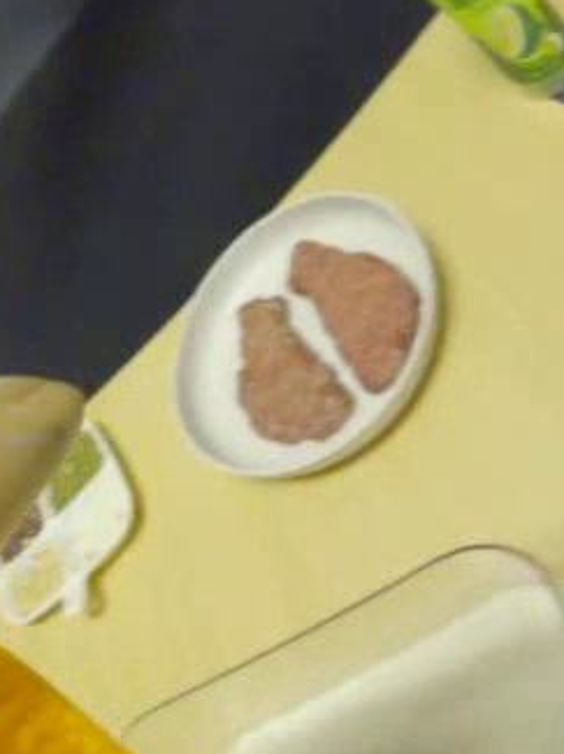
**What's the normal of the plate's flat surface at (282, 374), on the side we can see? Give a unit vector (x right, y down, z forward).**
[-0.61, -0.33, -0.72]

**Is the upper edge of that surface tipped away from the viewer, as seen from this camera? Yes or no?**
yes

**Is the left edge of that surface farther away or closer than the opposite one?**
farther away

